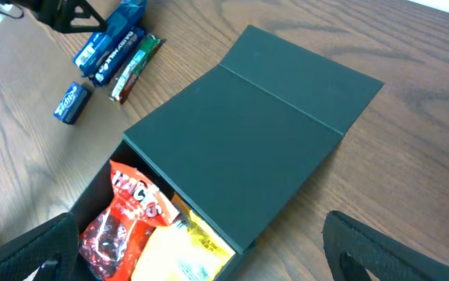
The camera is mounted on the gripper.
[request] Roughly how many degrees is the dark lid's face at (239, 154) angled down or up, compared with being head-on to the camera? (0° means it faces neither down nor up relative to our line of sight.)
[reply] 33 degrees up
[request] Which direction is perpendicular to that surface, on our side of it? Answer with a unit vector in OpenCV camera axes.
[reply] (0.02, -0.59, -0.81)
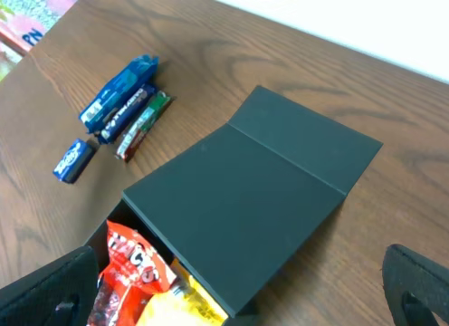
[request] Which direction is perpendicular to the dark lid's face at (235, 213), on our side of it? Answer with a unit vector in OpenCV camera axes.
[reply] (-0.07, -0.70, -0.71)
